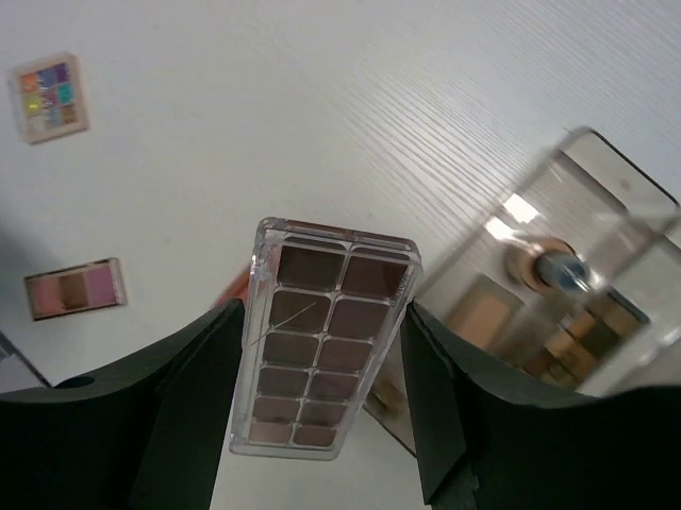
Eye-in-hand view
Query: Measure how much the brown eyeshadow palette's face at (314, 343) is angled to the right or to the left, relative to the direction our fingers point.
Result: 0°
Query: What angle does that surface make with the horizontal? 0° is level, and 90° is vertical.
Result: 31°
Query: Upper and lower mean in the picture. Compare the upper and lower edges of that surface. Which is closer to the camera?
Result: The upper edge
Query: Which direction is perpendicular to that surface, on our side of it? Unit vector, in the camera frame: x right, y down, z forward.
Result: (0.00, 0.53, -0.85)
